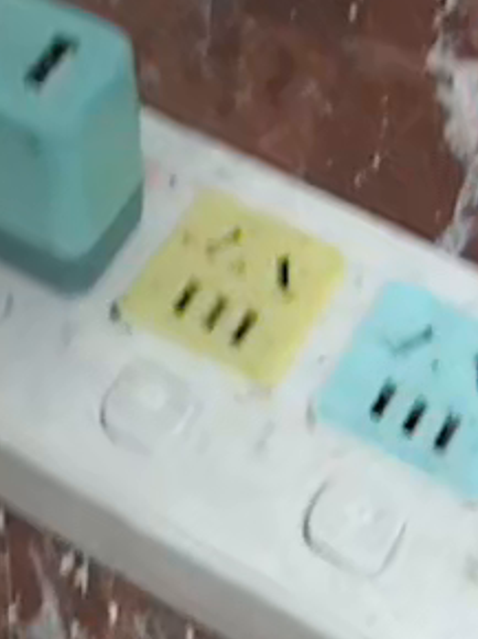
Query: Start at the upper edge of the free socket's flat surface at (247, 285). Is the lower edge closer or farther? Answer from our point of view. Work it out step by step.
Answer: Normal (right, down, forward): x=0.02, y=-0.57, z=-0.82
Result: closer
